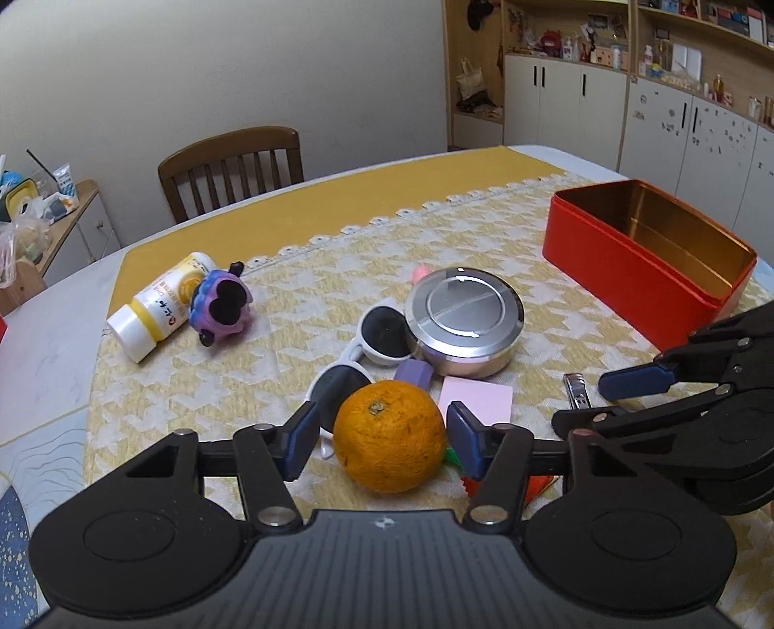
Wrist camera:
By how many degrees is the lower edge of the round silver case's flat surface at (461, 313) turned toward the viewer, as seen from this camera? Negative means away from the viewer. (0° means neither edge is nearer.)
39

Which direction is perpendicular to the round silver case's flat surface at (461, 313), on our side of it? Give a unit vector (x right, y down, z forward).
x=-0.04, y=-0.62, z=-0.78

